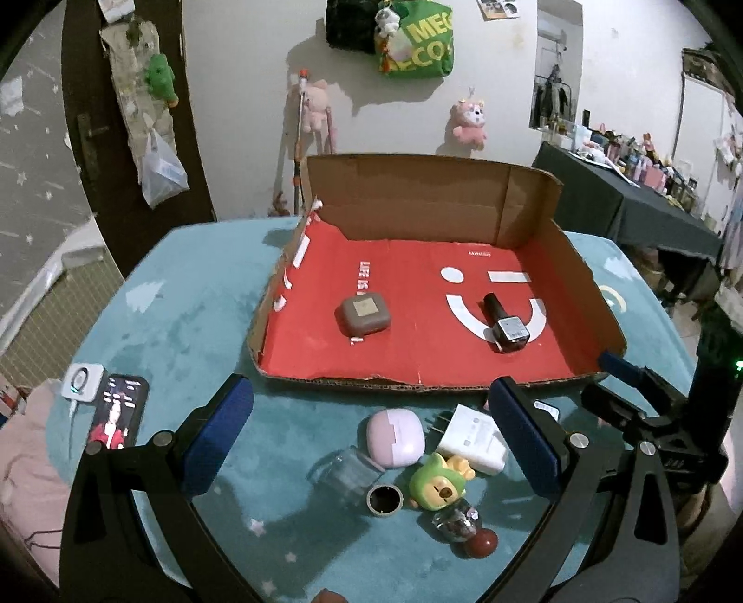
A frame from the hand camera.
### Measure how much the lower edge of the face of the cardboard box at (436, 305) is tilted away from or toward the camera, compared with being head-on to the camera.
toward the camera by 45 degrees

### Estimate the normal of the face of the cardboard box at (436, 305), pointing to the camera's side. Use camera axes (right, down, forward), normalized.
[0.00, -0.71, -0.70]

